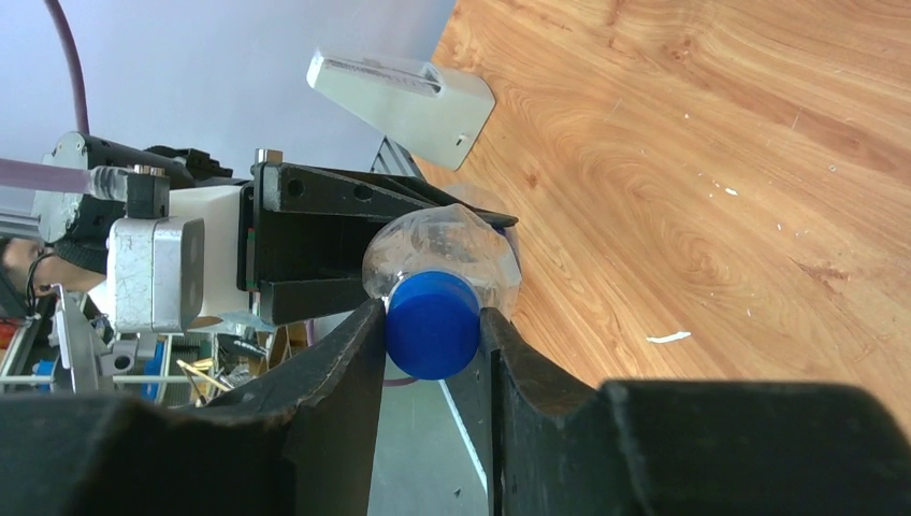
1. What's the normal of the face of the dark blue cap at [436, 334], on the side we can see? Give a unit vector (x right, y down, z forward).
[0.06, 0.14, -0.99]
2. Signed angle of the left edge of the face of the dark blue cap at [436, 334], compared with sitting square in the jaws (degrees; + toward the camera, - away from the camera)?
3
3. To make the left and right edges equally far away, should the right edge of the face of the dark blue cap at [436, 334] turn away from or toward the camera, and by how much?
turn it toward the camera by 1 degree
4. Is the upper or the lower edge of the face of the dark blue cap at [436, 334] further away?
the lower edge
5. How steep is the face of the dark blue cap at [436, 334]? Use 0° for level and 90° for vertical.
62 degrees
